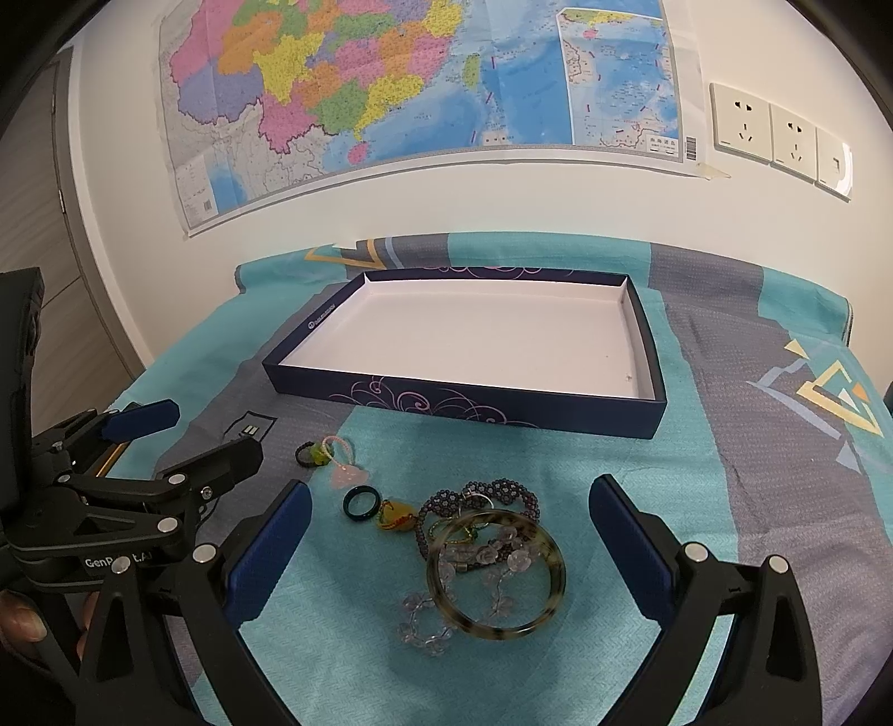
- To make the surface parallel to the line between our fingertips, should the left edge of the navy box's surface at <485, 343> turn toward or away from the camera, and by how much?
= Turn it toward the camera by 8 deg.
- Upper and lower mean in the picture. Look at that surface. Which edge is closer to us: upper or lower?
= The lower edge.
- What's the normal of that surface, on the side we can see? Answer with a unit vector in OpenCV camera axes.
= x=-0.14, y=-0.79, z=-0.60
